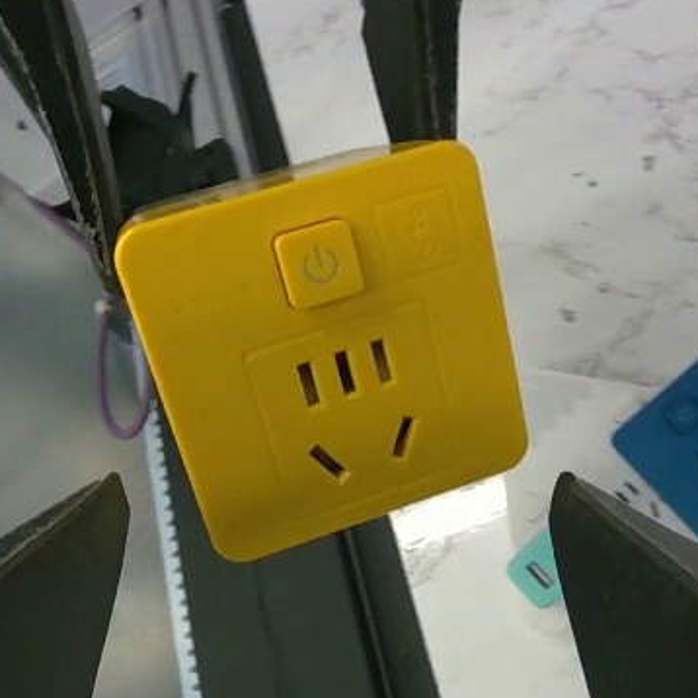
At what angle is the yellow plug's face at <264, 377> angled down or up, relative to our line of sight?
Down by 13 degrees.
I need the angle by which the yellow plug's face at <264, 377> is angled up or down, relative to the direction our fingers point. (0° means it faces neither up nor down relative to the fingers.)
Up by 35 degrees.
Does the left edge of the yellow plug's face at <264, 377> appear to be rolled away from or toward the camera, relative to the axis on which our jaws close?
Toward.
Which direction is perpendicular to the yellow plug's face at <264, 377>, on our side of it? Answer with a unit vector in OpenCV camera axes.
x=0.23, y=0.19, z=-0.95
